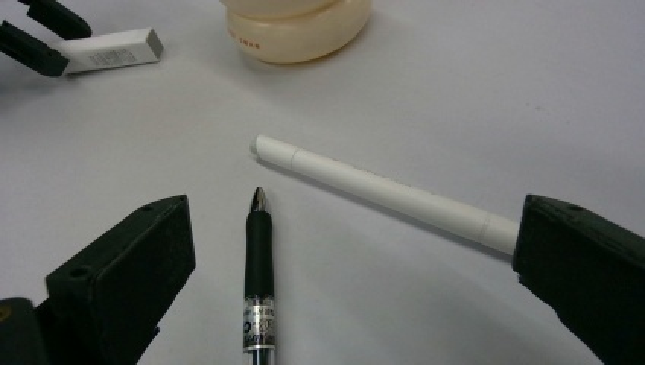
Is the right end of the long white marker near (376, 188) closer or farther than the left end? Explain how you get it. Ends: right (517, 241); left (252, 142)
Axis, left to right (right, down, forward): x=0.85, y=0.33, z=-0.40
Result: closer
